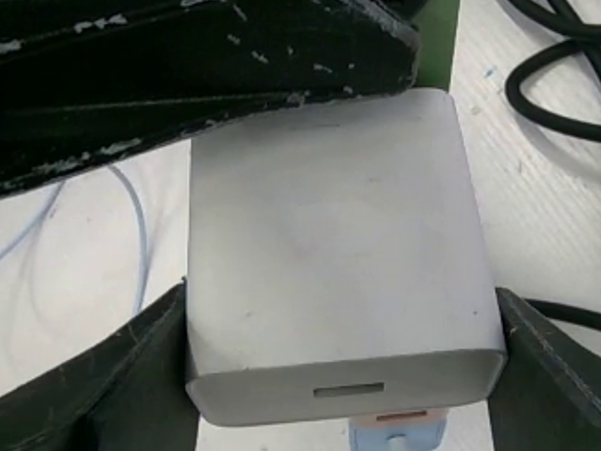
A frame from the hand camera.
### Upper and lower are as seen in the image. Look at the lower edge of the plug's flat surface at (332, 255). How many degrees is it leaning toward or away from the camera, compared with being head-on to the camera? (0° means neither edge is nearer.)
25° toward

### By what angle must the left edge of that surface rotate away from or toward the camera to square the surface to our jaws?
turn it 2° toward the camera

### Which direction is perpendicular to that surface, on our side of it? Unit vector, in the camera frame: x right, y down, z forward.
(-0.10, -0.46, -0.88)

